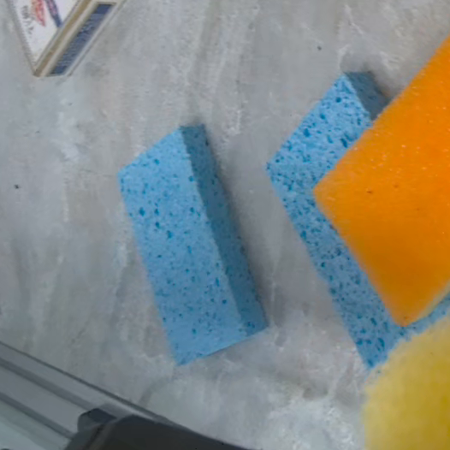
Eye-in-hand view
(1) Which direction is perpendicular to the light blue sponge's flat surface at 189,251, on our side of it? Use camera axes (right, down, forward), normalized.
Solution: x=-0.82, y=0.19, z=-0.53
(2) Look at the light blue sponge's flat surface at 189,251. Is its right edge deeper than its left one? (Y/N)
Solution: N
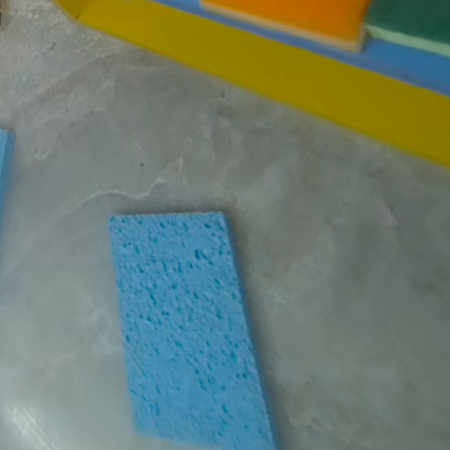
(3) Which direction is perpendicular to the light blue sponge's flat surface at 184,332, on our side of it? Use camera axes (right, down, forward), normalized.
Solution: x=-0.22, y=-0.17, z=-0.96
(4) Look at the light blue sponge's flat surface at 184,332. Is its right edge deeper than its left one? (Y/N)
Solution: N
